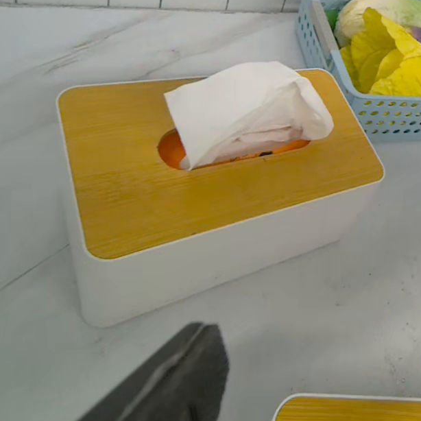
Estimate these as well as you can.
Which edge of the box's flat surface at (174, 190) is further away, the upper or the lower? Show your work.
Normal (right, down, forward): x=0.17, y=-0.49, z=-0.85
Result: upper
